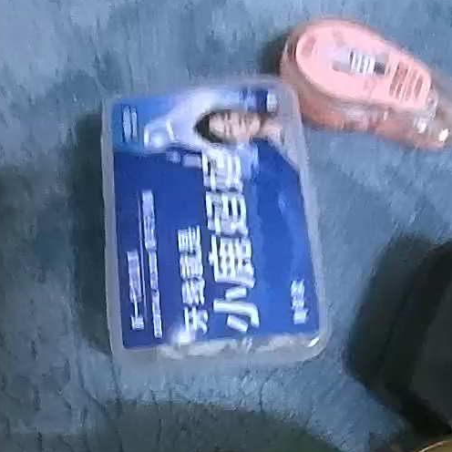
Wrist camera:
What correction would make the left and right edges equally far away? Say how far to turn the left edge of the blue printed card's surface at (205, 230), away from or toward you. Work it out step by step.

Normal (right, down, forward): (-0.01, -0.37, -0.93)
Result: Turn it 3° toward me

